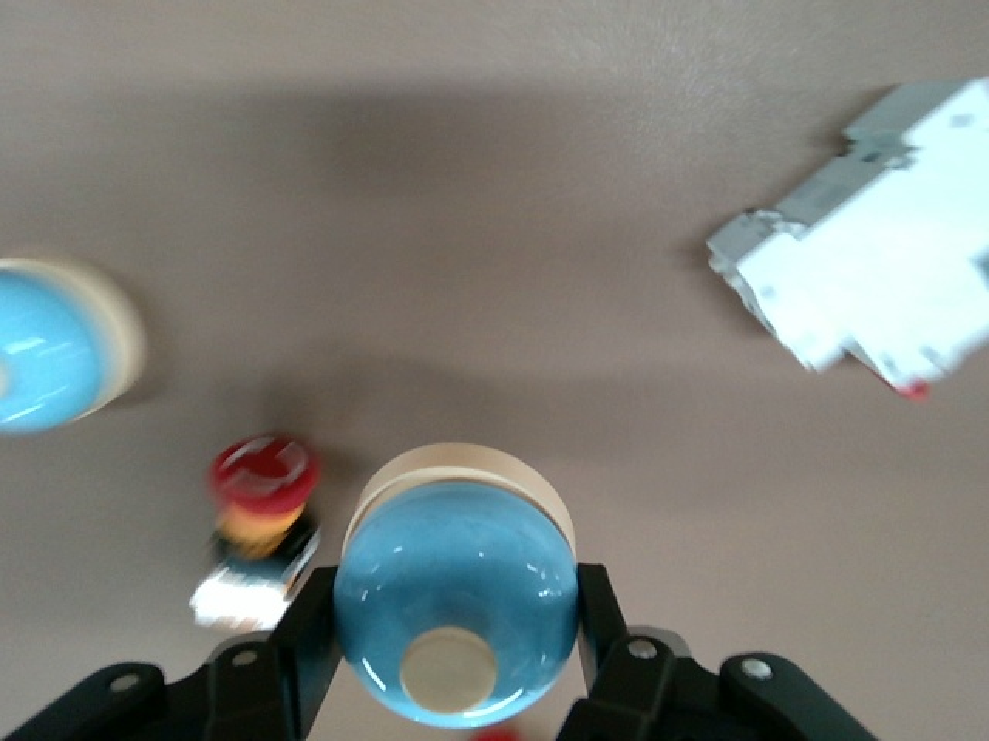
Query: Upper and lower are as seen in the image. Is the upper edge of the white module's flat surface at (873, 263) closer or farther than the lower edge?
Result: Closer.
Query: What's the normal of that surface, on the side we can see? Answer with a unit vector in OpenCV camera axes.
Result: [-0.06, 0.40, -0.91]
